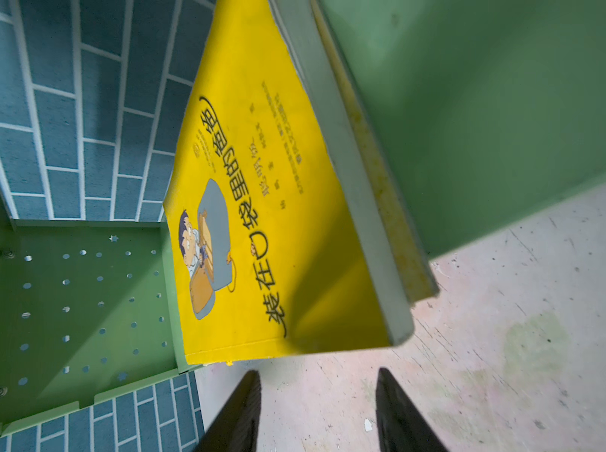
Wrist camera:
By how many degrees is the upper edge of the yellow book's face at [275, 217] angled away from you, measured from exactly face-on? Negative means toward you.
-4
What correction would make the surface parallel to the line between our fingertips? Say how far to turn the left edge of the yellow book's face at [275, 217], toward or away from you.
turn it 48 deg toward me
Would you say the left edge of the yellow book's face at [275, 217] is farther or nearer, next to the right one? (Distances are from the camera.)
farther
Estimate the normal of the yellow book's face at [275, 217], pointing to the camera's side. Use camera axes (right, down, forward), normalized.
[-0.77, 0.06, -0.64]
